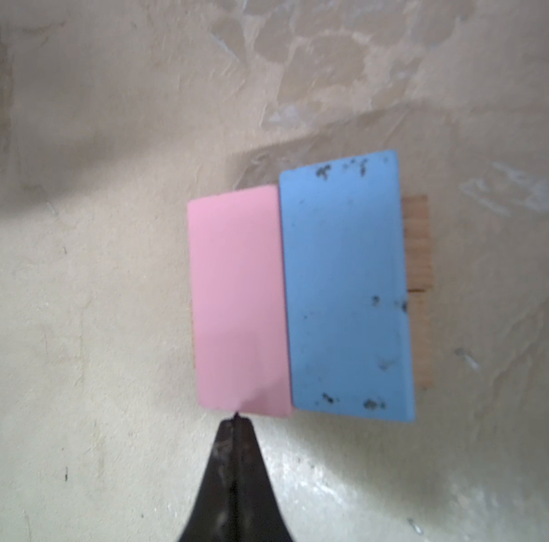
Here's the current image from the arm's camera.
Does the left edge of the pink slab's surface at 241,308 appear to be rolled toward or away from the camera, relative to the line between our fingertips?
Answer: away
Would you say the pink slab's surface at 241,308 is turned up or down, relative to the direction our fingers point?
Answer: up
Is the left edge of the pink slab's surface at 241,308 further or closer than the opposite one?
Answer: further
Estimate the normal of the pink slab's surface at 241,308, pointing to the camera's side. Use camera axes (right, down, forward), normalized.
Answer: [-0.28, 0.02, -0.96]
